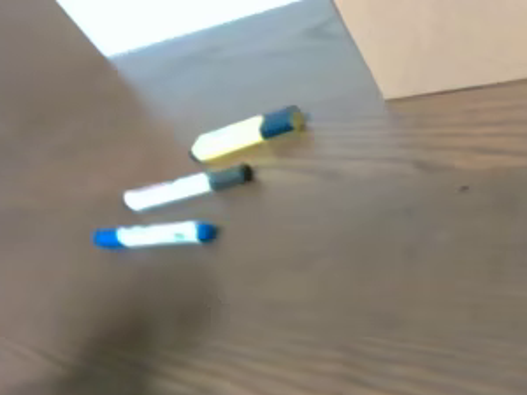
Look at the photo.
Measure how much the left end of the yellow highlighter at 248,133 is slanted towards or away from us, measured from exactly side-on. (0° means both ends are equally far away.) away from us by 38°
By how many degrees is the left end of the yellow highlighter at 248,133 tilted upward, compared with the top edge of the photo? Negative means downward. -19
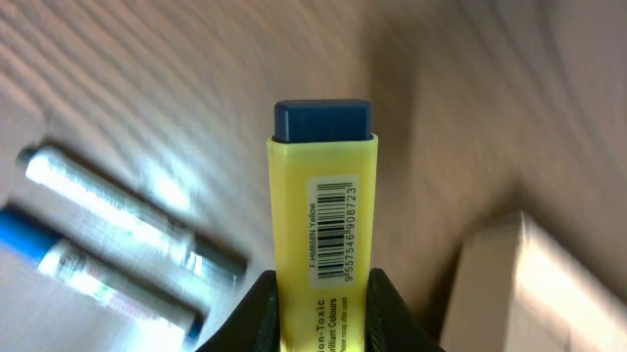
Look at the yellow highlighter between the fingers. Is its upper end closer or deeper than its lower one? closer
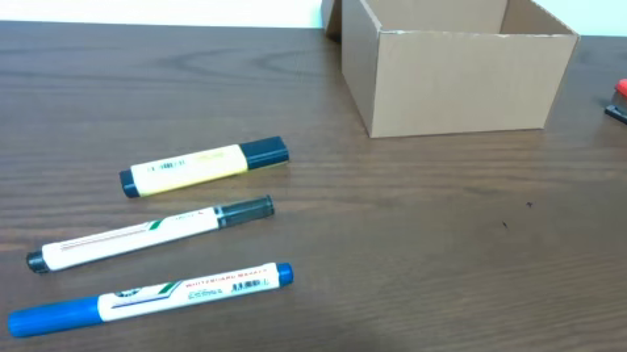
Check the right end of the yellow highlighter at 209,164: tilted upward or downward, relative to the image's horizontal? upward
